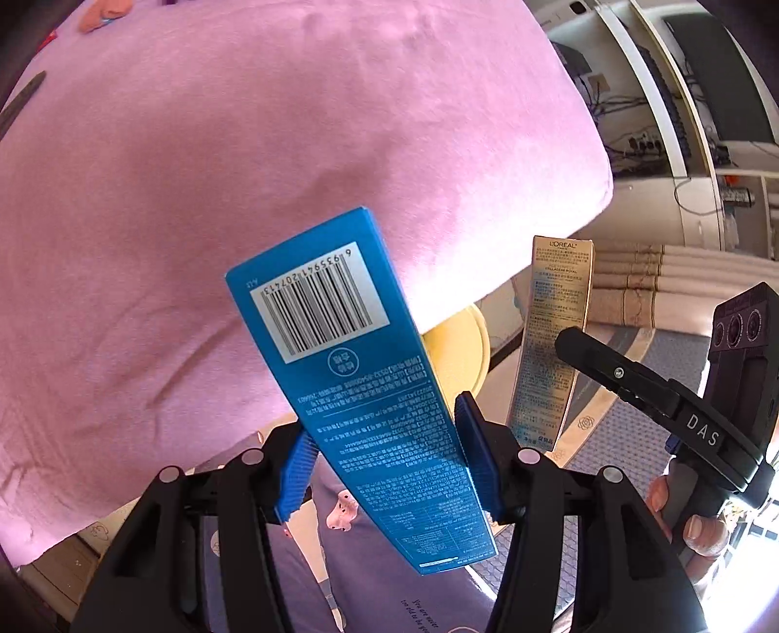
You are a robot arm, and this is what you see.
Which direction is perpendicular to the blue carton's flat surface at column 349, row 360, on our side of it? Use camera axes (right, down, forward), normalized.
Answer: (0.03, 0.24, -0.97)
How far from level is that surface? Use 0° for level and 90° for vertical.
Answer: 20°
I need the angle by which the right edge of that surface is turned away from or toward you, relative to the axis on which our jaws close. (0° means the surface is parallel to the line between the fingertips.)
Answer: 1° away from me
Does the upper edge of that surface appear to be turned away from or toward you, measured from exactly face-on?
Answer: toward me
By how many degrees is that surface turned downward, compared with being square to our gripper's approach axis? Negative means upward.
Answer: 0
